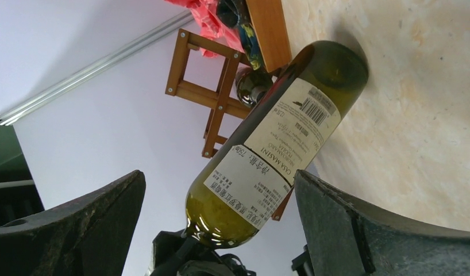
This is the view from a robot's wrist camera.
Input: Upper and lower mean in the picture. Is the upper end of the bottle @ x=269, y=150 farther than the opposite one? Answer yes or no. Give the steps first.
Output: Ends: upper x=346, y=47; lower x=196, y=247
Axis, lower to upper (right, down, forward): [0.61, -0.77, 0.19]
Result: Yes
